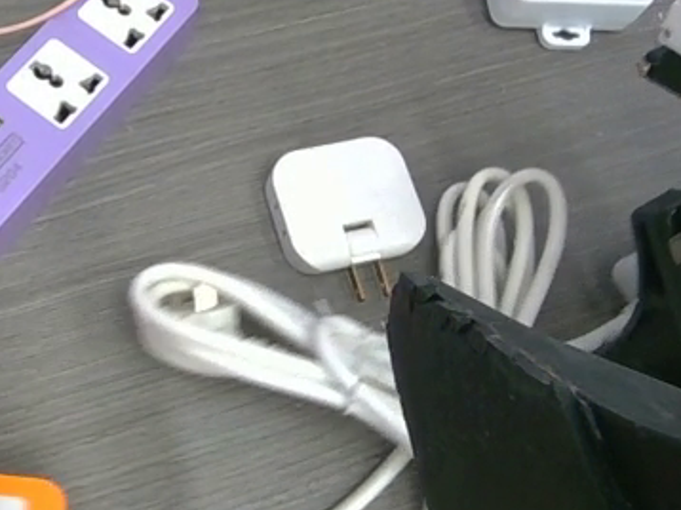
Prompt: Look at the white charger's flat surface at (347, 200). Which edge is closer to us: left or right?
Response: left

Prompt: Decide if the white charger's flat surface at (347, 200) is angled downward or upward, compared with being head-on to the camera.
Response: up

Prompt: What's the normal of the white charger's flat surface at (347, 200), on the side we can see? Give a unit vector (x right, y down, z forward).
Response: x=0.29, y=-0.29, z=-0.91

